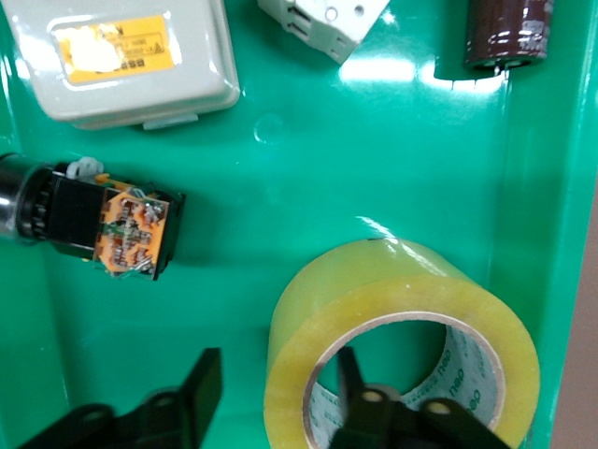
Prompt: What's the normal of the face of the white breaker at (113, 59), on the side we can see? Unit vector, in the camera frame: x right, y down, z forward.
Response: [0.11, 0.31, -0.94]

